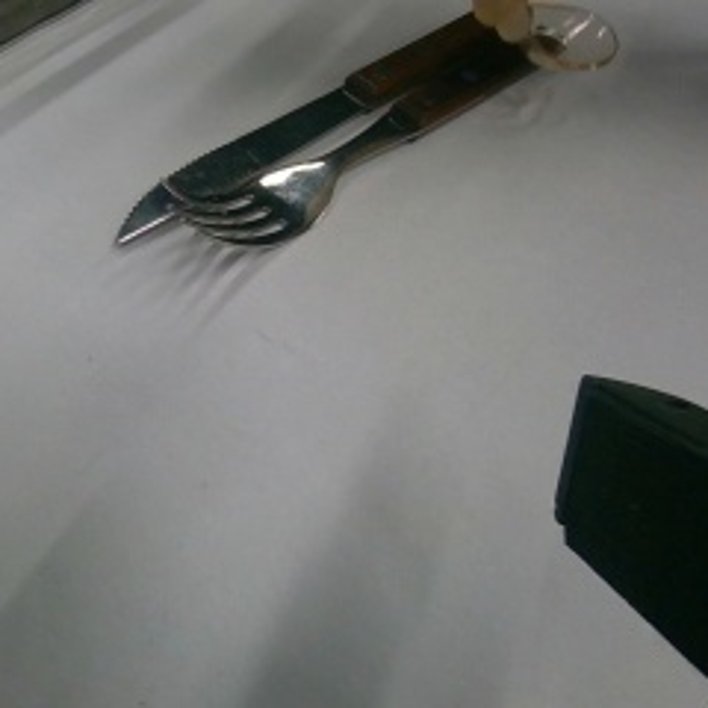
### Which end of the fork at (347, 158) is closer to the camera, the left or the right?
The left end

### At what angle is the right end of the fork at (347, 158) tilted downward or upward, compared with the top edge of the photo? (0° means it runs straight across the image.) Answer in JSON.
{"direction": "up", "degrees": 33}

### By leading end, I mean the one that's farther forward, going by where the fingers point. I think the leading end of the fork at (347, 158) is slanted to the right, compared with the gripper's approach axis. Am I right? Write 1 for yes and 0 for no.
1

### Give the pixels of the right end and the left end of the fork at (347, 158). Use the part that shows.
(522, 45) and (201, 252)

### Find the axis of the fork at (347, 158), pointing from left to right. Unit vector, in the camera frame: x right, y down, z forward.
x=0.62, y=-0.54, z=0.57

